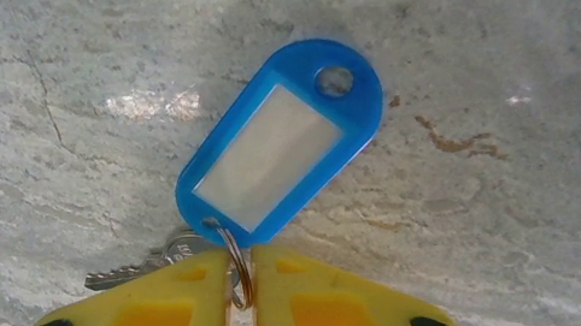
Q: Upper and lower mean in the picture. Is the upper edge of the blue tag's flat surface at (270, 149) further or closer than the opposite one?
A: closer
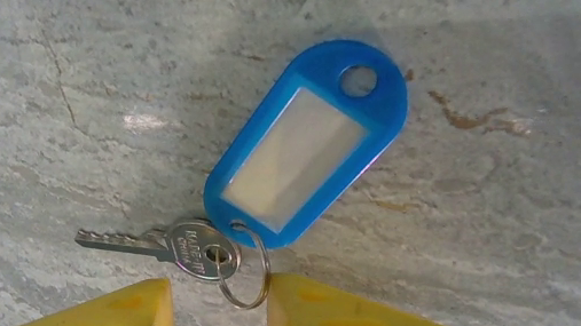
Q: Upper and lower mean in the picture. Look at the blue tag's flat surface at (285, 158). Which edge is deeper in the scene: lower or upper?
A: lower
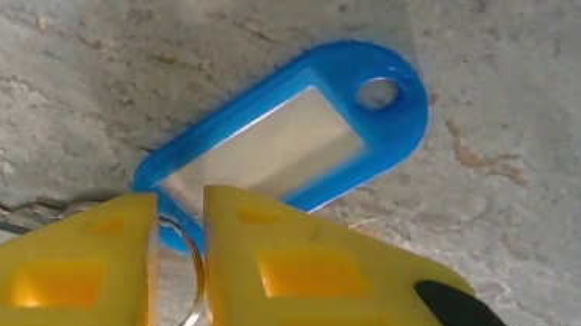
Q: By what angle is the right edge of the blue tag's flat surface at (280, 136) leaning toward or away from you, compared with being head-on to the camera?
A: 1 deg away
